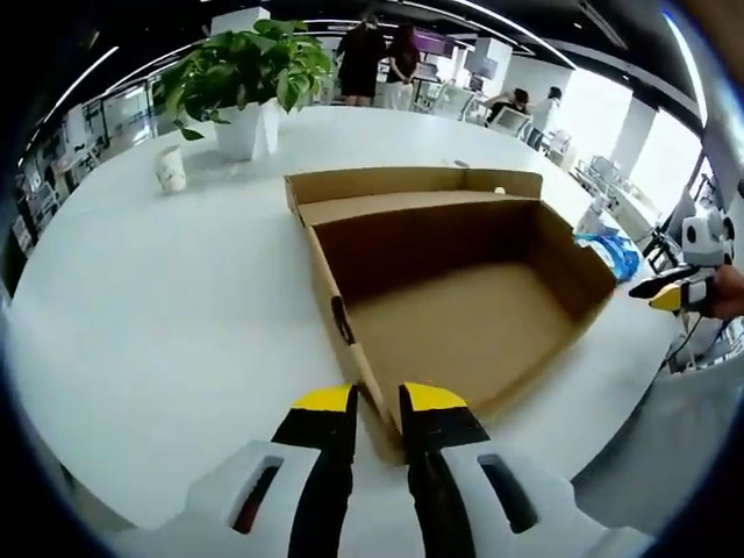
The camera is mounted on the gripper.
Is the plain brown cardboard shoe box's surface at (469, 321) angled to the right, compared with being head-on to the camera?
Yes.

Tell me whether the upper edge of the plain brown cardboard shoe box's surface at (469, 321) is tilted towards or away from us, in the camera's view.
Away from us.

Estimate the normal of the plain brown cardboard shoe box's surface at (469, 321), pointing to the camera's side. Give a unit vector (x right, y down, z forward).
(0.08, -0.64, -0.76)

